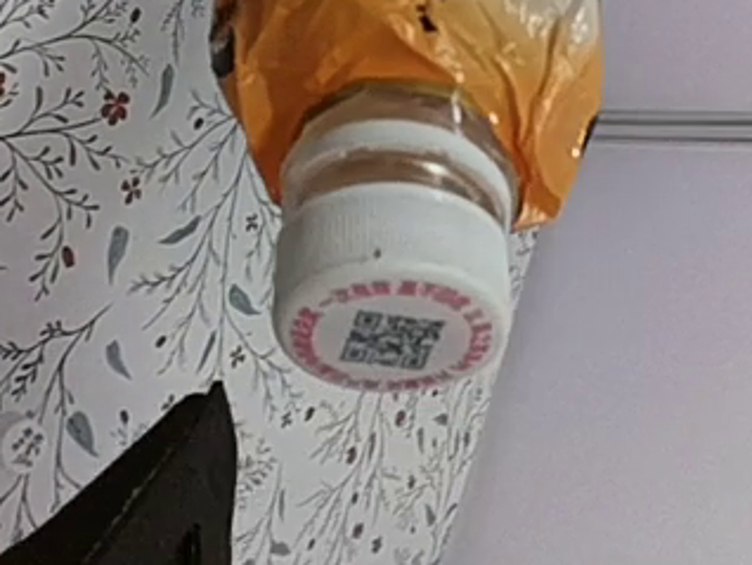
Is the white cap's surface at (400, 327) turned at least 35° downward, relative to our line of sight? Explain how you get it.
Normal (right, down, forward): (0.01, 0.81, -0.59)
Result: yes

